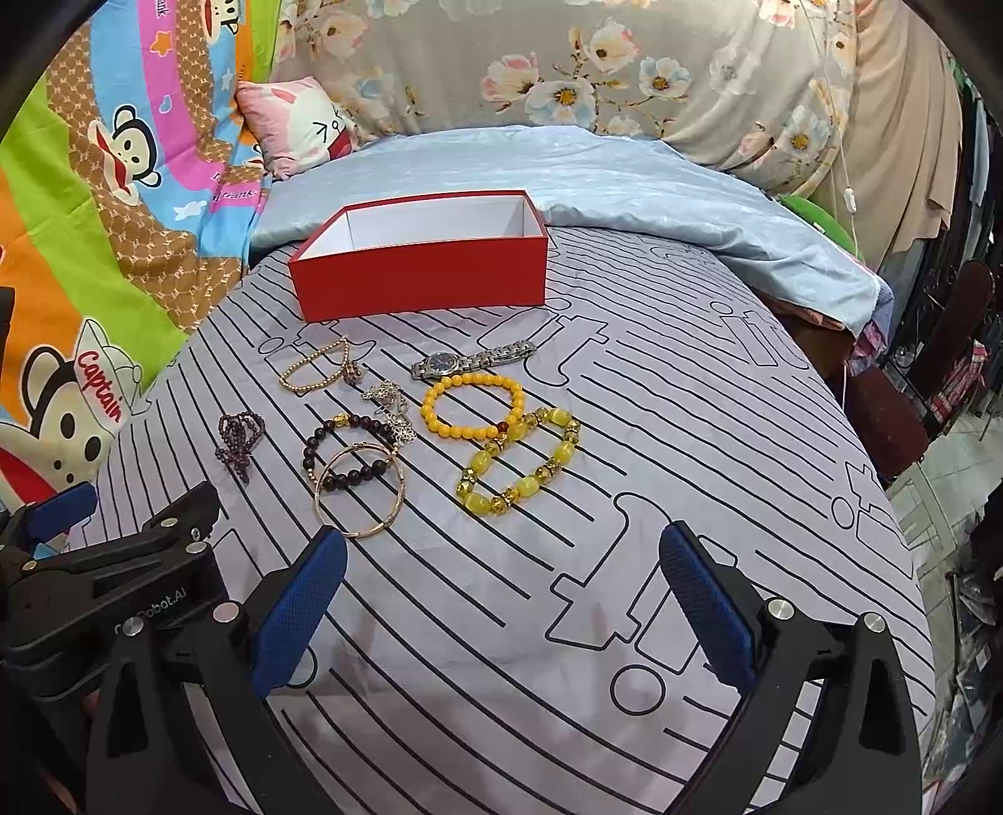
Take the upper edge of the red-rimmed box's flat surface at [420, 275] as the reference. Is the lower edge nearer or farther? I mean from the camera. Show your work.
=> Normal (right, down, forward): x=0.05, y=0.72, z=-0.69
Result: Farther
